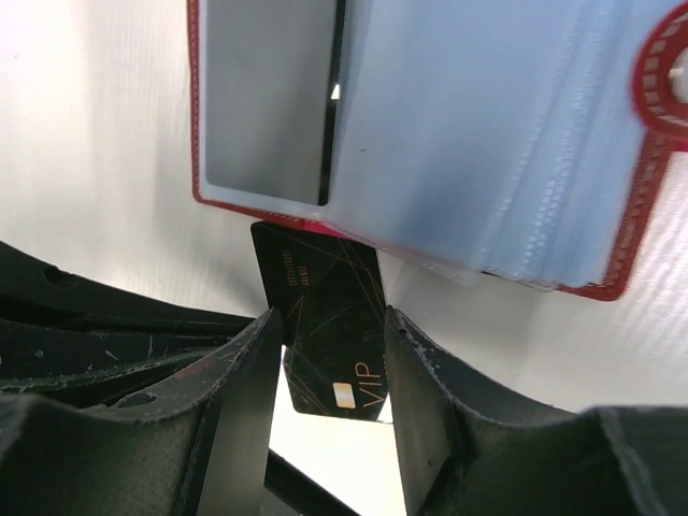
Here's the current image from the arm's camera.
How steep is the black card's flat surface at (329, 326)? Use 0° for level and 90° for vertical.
2 degrees
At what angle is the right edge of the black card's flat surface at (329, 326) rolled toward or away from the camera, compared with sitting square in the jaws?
26 degrees toward the camera
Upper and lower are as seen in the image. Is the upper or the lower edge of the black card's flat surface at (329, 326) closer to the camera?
the upper edge
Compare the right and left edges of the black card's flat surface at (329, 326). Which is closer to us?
the right edge
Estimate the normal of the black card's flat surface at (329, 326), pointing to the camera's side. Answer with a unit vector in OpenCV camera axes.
(-0.44, 0.27, -0.86)
